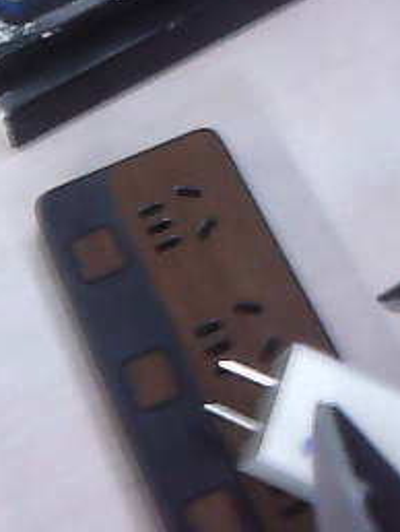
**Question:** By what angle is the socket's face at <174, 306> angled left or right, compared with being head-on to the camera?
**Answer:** 4 deg right

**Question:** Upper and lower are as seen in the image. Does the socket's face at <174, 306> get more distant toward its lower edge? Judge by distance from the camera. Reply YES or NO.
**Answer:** NO

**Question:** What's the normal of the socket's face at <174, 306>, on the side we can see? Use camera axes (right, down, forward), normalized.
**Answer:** (0.09, -0.26, -0.96)

